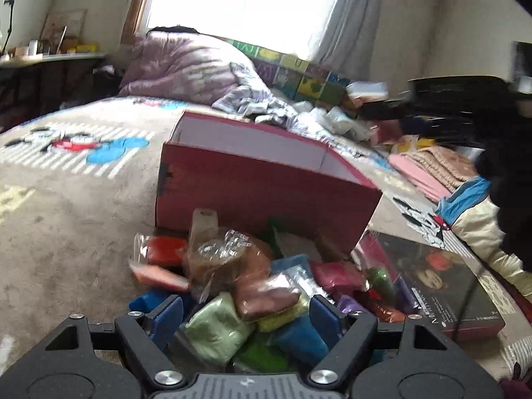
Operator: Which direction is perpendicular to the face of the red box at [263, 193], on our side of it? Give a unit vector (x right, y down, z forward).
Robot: [0.17, 0.47, -0.86]
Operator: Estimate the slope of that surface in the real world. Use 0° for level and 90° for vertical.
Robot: 90°
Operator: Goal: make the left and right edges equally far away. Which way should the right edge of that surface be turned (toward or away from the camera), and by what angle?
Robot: Turn it toward the camera by 11°
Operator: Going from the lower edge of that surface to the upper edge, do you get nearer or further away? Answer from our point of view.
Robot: Nearer
